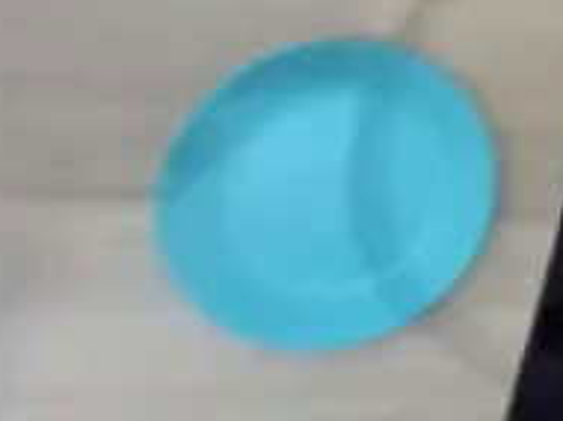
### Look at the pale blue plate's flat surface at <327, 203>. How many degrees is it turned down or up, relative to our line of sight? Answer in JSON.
{"direction": "down", "degrees": 9}

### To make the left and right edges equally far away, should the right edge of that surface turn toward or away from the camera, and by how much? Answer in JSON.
{"turn": "away", "degrees": 5}

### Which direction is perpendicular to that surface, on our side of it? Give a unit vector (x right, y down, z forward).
[-0.12, 0.16, -0.98]

